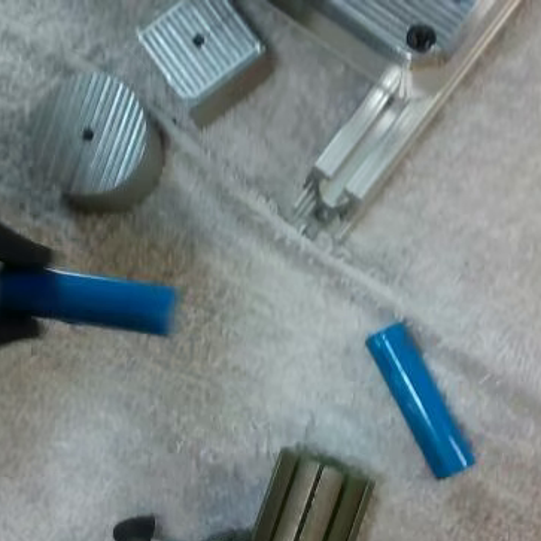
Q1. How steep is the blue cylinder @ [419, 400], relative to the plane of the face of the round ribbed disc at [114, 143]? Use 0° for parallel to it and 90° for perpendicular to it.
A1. 2°

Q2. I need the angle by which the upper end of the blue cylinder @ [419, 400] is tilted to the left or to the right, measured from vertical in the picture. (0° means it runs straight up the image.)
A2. 27° left

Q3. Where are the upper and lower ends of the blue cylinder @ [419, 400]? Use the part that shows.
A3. [383, 329] and [456, 472]

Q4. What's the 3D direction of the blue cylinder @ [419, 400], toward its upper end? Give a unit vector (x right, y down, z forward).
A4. x=-0.43, y=-0.88, z=0.21

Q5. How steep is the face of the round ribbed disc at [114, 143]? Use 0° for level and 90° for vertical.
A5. 2°

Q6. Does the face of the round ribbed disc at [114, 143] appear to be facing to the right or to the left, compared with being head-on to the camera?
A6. left

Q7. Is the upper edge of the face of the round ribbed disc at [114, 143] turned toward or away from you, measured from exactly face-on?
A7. away

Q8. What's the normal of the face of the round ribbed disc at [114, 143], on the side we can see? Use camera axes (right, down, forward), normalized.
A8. x=-0.12, y=-0.13, z=-0.98

